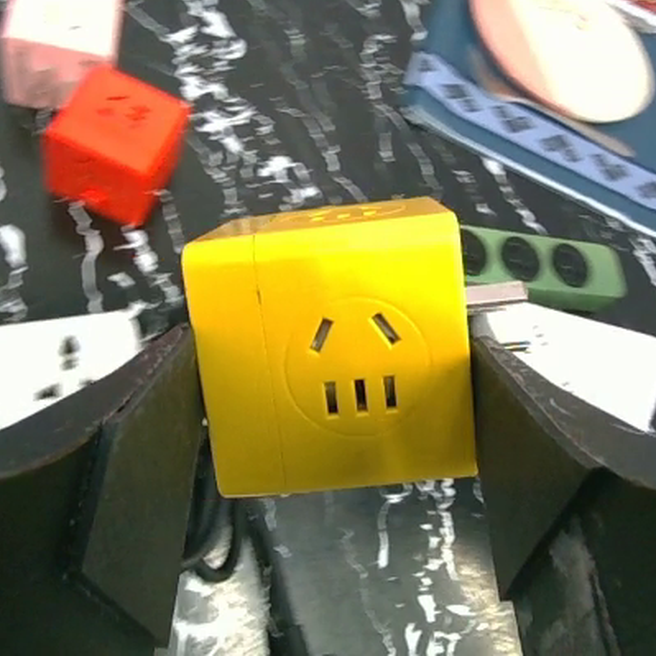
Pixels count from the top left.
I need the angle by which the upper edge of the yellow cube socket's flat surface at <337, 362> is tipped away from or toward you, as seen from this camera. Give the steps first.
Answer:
Normal (right, down, forward): (-0.03, 0.25, -0.97)
Result: toward by 17 degrees
